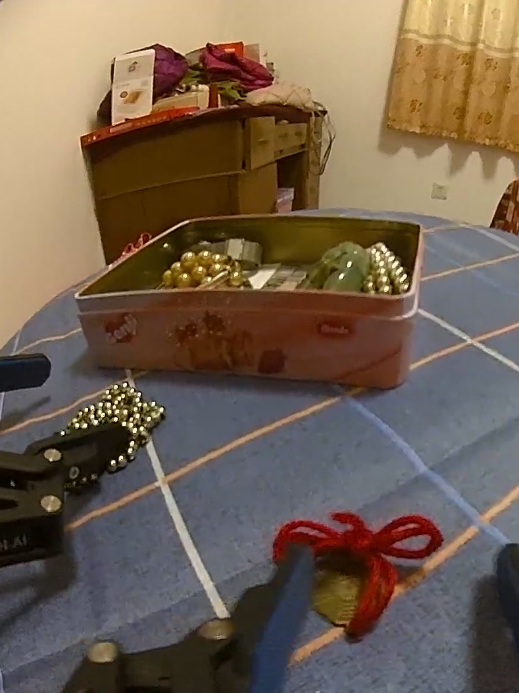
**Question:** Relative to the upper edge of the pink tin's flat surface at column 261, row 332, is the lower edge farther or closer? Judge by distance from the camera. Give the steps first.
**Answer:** Normal (right, down, forward): x=-0.34, y=0.47, z=-0.81
Result: farther

